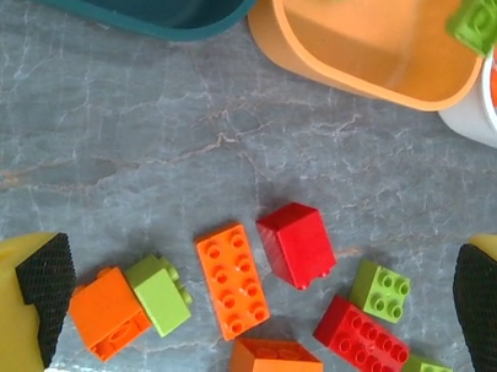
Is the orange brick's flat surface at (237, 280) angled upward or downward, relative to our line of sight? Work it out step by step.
Normal (right, down, forward): x=0.38, y=0.11, z=-0.92
Result: downward
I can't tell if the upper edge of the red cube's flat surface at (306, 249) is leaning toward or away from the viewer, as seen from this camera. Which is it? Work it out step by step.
Normal (right, down, forward): x=0.40, y=0.11, z=-0.91
Result: toward the viewer
